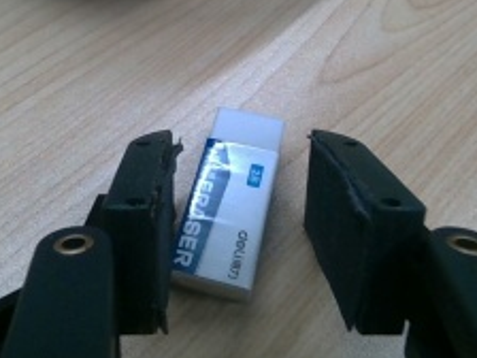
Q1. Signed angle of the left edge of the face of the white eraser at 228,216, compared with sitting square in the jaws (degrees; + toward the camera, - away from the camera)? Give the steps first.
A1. Normal (right, down, forward): x=0.09, y=-0.47, z=-0.88
Line between the fingertips: x=1.00, y=0.00, z=0.09
Result: 1

